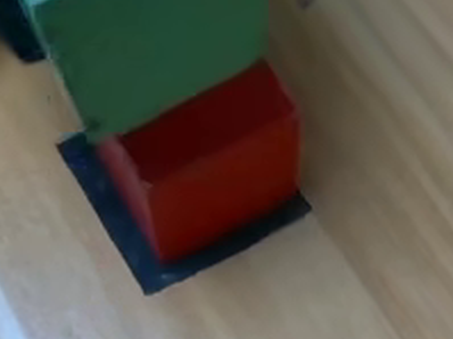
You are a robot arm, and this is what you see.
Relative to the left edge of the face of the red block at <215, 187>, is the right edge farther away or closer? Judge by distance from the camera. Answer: Farther away.
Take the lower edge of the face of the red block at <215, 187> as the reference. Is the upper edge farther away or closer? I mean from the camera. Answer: Closer.
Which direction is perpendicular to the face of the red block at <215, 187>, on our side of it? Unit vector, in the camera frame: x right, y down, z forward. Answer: (0.48, 0.70, -0.52)
